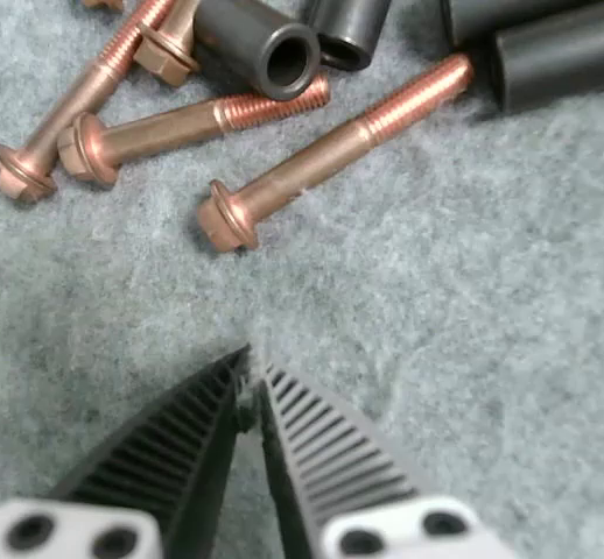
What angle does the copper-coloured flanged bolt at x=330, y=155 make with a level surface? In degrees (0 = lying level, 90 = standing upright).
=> 2 degrees.
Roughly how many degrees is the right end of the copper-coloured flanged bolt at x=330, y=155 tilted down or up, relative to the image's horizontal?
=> Up by 32 degrees.
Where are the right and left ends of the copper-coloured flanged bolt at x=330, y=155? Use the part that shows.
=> x=472, y=65 and x=206, y=233
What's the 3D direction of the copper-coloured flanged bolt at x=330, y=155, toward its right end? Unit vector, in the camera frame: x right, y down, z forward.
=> (0.85, -0.50, -0.13)
